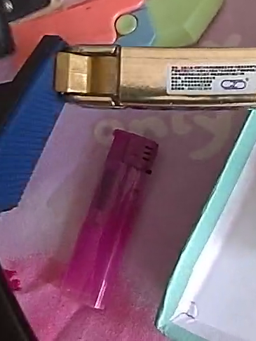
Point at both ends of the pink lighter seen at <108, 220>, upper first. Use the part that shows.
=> <137, 134> and <80, 303>
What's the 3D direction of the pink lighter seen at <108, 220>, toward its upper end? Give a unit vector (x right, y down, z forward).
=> [0.32, -0.95, 0.04]
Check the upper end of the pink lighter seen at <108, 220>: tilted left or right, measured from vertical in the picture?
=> Right
